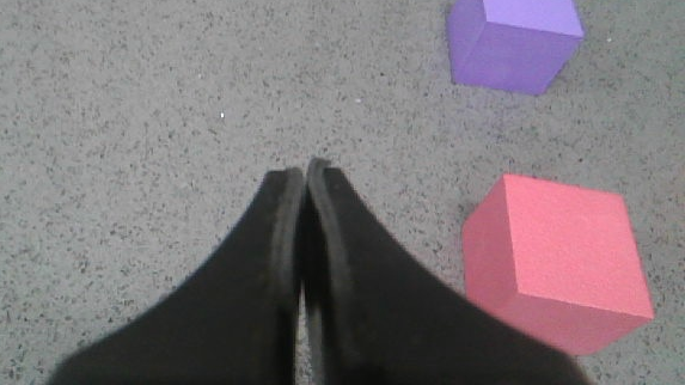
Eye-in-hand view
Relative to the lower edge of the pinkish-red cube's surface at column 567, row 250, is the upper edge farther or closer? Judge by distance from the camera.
Farther.

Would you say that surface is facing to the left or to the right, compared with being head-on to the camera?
Right.

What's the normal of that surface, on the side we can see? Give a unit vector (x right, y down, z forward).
(0.19, -0.49, -0.85)

